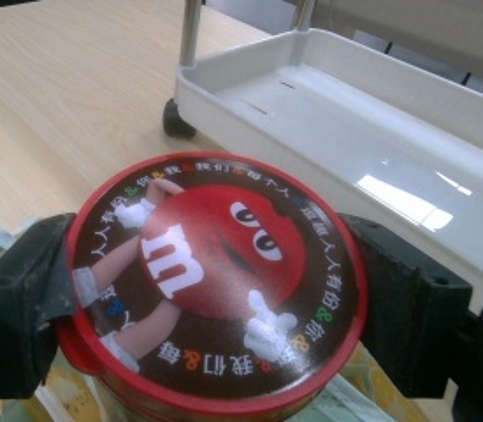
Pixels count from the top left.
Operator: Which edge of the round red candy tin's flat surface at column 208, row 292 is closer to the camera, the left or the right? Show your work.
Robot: Normal (right, down, forward): x=0.20, y=-0.60, z=-0.77
Result: Left
